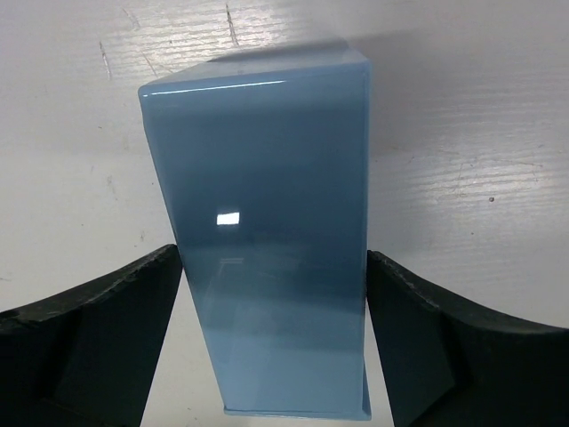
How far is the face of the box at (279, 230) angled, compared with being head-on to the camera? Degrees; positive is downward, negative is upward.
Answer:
31
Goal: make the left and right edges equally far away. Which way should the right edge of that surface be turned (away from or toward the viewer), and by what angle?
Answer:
Turn it 6° away from the viewer.
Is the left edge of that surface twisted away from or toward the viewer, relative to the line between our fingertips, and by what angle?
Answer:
4° away.
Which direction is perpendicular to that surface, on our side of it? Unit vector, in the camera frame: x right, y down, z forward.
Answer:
[-0.07, 0.46, -0.88]
